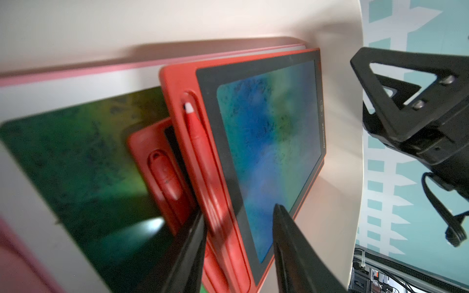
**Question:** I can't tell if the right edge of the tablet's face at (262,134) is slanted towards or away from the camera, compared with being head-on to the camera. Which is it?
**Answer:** Away from the camera.

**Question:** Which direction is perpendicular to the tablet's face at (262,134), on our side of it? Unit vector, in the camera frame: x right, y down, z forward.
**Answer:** [0.74, 0.06, -0.67]

